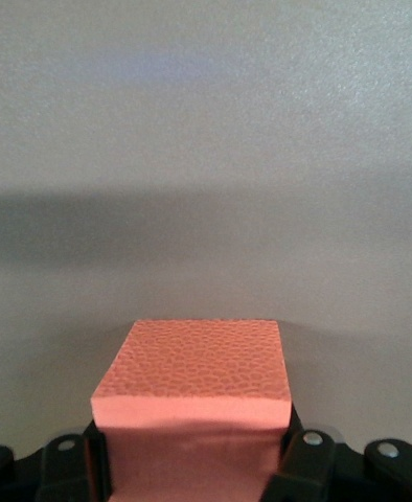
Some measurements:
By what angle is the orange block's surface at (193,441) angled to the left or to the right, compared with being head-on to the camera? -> 7 degrees left
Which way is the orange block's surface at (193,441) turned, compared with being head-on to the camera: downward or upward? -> Down
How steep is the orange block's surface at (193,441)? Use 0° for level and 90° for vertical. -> 0 degrees
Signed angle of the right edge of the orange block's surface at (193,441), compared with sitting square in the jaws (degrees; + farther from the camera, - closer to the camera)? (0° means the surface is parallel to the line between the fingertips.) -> -2
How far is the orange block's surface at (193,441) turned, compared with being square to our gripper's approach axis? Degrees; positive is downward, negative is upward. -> 8
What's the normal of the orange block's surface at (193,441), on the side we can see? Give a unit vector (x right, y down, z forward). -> [-0.07, 0.26, -0.96]
